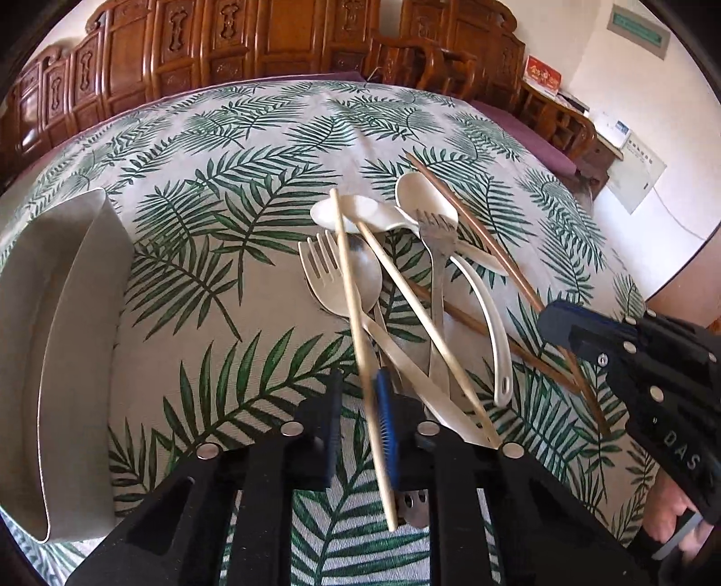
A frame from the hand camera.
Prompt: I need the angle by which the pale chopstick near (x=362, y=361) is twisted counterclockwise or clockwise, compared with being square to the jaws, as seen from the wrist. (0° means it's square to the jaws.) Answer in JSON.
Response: {"direction": "counterclockwise", "degrees": 12}

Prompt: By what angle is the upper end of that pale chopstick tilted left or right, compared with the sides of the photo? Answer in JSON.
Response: {"direction": "left", "degrees": 10}

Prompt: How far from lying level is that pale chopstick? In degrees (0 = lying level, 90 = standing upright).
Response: 7 degrees.

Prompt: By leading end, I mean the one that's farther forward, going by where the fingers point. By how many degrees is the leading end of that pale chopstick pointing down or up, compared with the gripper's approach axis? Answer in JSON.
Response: {"direction": "up", "degrees": 53}

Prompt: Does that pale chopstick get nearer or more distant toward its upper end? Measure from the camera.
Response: More distant.

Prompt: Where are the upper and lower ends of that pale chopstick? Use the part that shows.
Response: (x=333, y=188) and (x=392, y=531)

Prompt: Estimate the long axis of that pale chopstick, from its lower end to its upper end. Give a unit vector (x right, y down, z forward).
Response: (-0.16, -0.90, 0.41)

